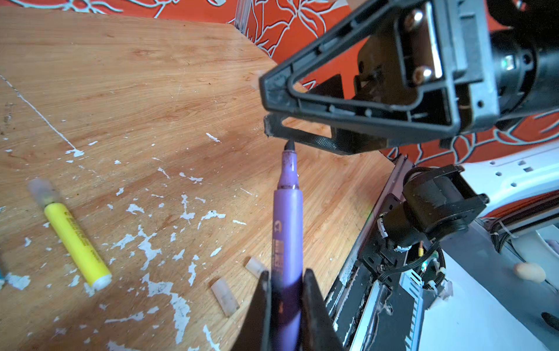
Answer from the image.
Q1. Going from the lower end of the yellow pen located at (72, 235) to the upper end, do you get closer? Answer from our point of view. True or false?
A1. False.

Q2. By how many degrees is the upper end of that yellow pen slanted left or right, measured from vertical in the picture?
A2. 31° left.

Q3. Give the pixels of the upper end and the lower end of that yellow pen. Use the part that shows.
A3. (38, 177) and (104, 287)

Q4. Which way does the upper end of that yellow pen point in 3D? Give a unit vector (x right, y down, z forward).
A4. [-0.71, -0.67, 0.22]

